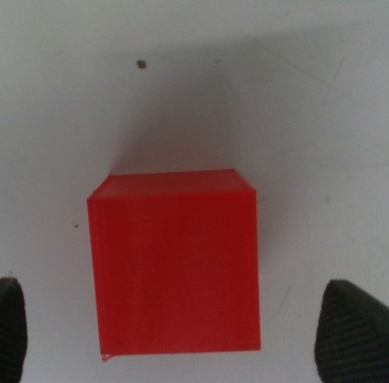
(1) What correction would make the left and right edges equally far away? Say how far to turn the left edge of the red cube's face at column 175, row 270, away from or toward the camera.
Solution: Turn it 4° away from the camera
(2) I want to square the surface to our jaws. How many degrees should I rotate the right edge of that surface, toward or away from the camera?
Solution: 0°
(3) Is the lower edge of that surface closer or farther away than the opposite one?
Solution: Farther away
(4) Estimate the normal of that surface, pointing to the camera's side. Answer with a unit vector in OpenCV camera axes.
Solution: (0.11, 0.20, -0.98)
